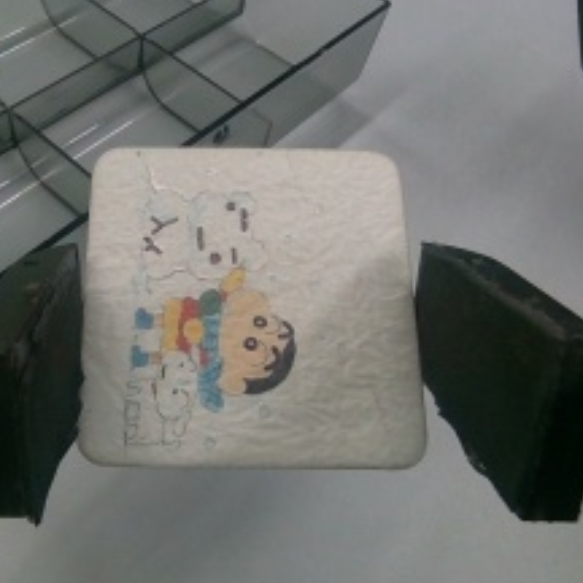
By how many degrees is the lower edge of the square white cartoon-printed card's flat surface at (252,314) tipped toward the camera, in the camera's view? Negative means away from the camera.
13
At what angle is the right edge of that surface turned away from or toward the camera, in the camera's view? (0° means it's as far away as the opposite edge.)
Away by 5 degrees.
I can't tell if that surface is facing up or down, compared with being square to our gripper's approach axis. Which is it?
Up.
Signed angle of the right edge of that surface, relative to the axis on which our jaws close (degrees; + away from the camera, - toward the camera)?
-1
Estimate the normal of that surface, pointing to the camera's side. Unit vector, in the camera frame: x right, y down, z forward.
x=0.15, y=-0.26, z=-0.95
